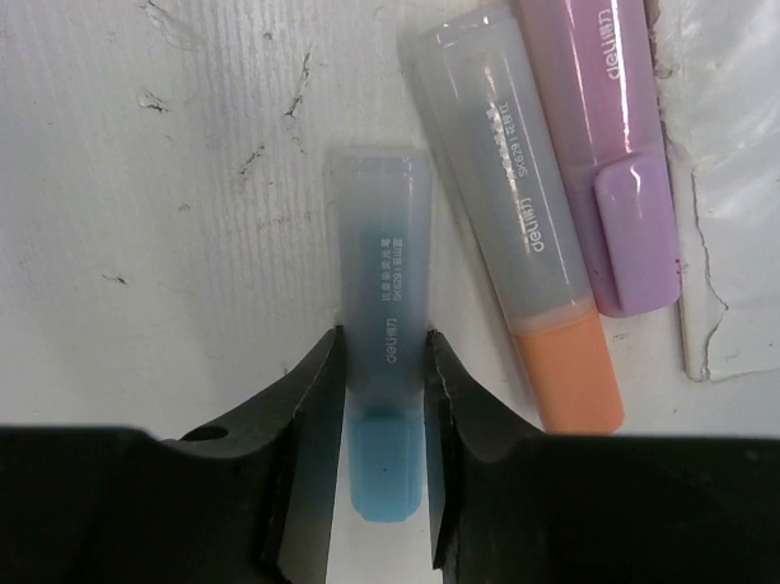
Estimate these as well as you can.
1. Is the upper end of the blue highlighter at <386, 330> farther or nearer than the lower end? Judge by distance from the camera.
Nearer.
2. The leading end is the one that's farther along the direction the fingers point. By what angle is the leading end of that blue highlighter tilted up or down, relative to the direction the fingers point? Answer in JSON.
{"direction": "up", "degrees": 56}
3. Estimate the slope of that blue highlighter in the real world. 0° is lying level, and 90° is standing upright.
9 deg.
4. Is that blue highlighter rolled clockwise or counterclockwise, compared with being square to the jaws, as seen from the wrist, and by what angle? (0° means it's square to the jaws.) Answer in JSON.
{"direction": "clockwise", "degrees": 1}
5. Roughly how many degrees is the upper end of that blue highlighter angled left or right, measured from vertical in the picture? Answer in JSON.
{"direction": "none", "degrees": 0}
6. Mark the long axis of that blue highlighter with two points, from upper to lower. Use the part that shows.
<387, 149> and <385, 522>
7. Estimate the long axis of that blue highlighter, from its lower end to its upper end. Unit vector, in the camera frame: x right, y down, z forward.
(0.01, -0.95, -0.30)
